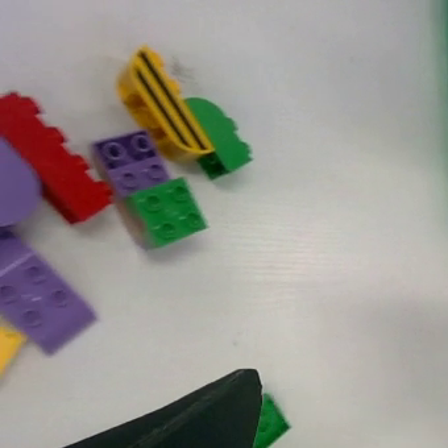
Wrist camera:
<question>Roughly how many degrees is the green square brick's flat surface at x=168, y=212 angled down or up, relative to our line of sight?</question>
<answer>7 deg up</answer>
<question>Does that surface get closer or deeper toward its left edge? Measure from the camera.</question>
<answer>closer</answer>
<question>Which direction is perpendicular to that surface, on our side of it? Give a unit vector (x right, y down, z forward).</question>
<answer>x=0.37, y=-0.09, z=-0.92</answer>
